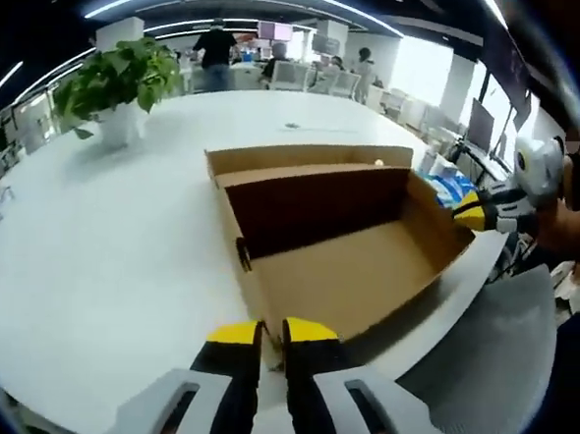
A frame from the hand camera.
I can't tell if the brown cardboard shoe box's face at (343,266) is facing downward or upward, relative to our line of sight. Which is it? Up.
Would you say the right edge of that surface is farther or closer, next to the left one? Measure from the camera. Farther.
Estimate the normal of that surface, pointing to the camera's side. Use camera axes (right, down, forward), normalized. x=0.15, y=-0.71, z=-0.69
